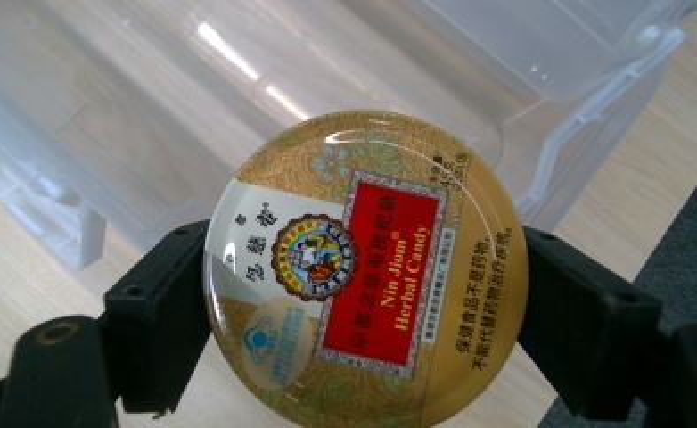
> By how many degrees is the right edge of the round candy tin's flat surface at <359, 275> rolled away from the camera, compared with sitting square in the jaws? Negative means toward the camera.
-1
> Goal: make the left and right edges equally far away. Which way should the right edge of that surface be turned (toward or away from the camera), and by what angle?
turn it 5 degrees toward the camera
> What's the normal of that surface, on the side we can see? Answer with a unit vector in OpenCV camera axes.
(0.06, -0.07, -1.00)
